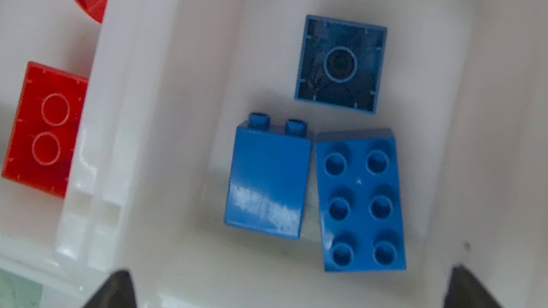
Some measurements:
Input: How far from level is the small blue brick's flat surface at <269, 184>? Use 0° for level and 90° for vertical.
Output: 1°
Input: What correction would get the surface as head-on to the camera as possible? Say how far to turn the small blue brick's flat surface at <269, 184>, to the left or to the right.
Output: turn it to the right by 10°
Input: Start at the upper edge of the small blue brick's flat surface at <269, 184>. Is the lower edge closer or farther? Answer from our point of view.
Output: farther
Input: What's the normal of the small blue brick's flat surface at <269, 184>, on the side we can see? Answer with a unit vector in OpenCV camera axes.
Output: x=-0.16, y=0.21, z=-0.96
